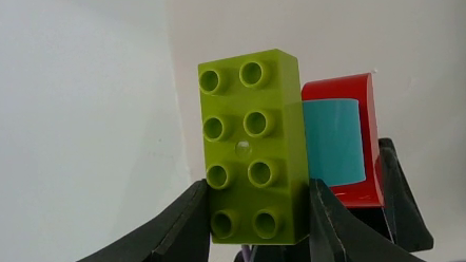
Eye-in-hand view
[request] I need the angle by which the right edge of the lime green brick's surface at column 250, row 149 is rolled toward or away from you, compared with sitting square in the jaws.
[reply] 17° toward
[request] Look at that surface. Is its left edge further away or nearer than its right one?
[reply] further away
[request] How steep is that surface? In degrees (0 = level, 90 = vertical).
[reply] 87°
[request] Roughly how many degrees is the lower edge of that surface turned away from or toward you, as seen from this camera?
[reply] 0°
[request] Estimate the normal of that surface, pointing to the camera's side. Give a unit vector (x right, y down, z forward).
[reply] x=-0.39, y=-0.04, z=-0.92
